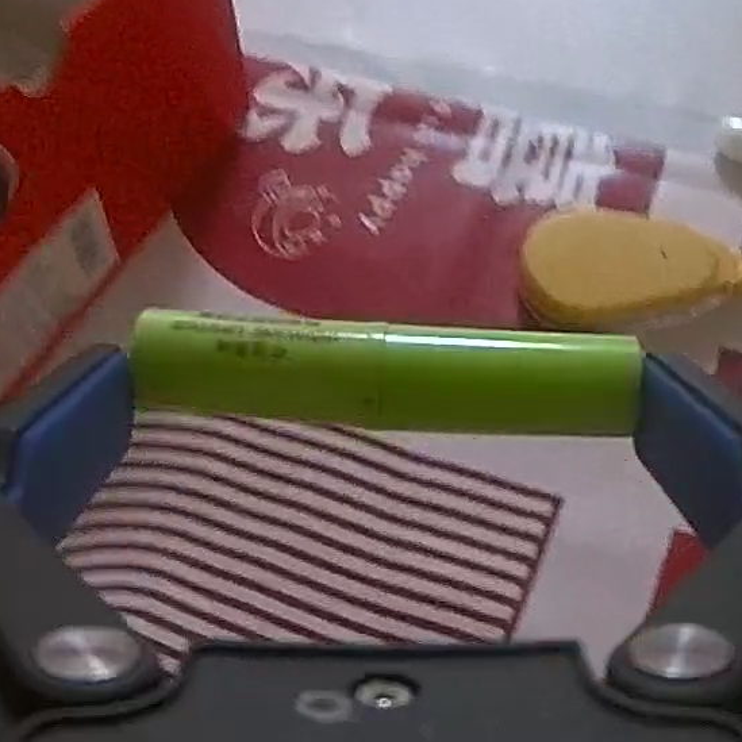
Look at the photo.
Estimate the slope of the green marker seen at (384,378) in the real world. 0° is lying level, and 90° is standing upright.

3 degrees

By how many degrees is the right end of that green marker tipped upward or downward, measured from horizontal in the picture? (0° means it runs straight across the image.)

4 degrees down

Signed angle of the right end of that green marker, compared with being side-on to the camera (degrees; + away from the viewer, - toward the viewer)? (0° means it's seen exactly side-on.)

-3

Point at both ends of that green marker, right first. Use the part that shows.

(640,389) and (128,356)

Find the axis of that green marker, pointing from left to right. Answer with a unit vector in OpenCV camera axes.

[1.00, 0.07, -0.06]

